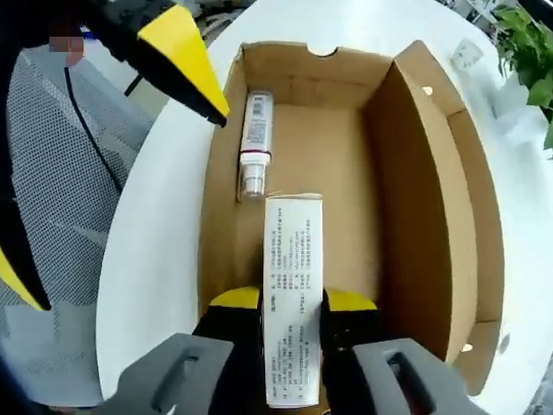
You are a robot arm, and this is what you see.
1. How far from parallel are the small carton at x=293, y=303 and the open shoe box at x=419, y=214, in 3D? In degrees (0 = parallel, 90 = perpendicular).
2 deg
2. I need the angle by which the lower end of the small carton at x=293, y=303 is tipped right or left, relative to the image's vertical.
Left by 1 deg
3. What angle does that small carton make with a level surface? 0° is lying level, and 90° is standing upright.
0 deg
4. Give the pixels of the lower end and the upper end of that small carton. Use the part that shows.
x=291, y=408 and x=295, y=193
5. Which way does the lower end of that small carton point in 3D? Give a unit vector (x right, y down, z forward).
x=-0.04, y=0.96, z=-0.27
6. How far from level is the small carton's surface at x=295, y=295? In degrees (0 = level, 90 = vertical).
2 deg
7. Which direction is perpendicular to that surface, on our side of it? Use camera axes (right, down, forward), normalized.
x=-0.04, y=-0.27, z=-0.96
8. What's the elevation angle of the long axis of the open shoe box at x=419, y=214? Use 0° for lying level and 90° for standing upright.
2 deg
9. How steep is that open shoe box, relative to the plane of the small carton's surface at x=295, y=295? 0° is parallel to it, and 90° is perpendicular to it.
2 deg
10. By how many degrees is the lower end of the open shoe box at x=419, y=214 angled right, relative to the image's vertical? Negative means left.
8
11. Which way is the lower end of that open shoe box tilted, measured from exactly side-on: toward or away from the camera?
Toward the camera
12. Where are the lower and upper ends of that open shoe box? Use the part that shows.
x=420, y=364 and x=376, y=68
